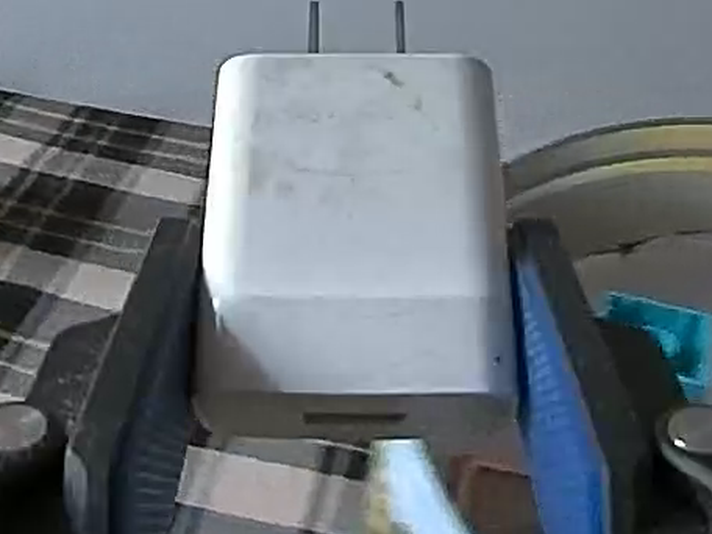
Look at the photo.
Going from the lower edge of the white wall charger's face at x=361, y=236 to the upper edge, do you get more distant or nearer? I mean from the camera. More distant.
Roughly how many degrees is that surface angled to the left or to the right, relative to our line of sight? Right by 2°.
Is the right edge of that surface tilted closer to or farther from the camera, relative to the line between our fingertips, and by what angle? Farther by 1°.
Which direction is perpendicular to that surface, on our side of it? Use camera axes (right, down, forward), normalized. [0.02, -0.37, -0.93]
